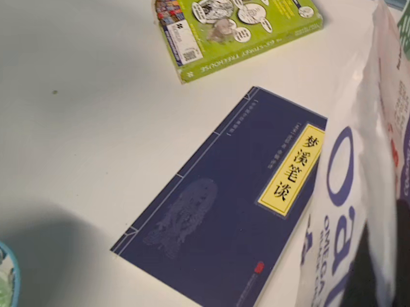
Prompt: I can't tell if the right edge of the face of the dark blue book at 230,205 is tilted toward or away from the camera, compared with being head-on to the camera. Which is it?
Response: Toward the camera.

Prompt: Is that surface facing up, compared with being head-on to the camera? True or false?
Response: True.

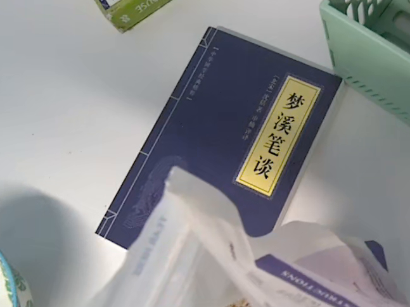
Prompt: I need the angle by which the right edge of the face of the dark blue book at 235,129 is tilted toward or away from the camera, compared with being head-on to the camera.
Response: 20 degrees toward the camera.

